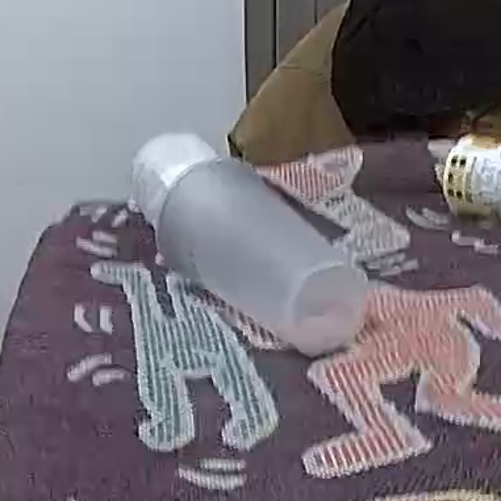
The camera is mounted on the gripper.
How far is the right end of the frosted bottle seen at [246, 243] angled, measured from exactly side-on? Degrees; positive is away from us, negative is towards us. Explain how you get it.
Ends: right [355, 337]; left [142, 147]
Axis, left to right (right, down, forward): x=0.53, y=0.45, z=-0.72
Result: -48

